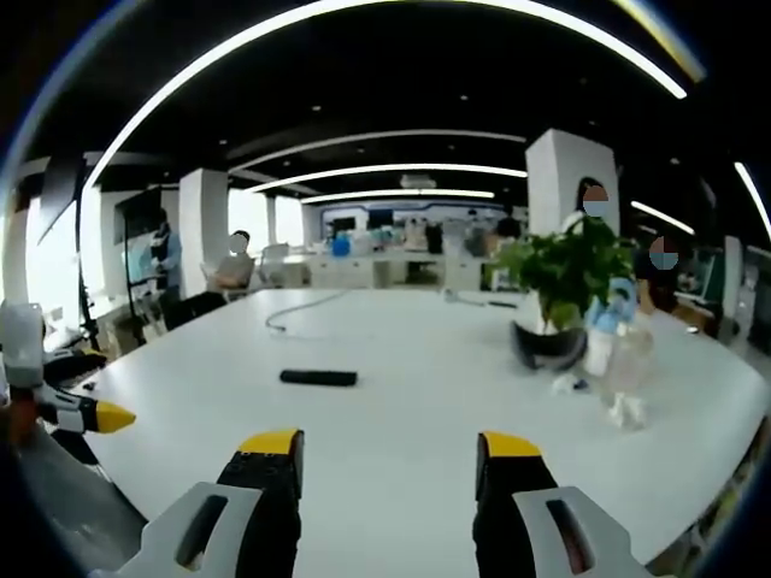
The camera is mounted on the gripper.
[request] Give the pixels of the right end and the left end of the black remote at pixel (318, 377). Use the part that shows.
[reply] (357, 379) and (280, 374)
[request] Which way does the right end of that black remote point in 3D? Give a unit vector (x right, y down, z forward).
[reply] (1.00, -0.01, -0.06)
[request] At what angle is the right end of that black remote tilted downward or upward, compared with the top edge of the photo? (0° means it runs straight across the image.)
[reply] 3 deg down
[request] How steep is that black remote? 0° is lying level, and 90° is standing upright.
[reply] 0 deg
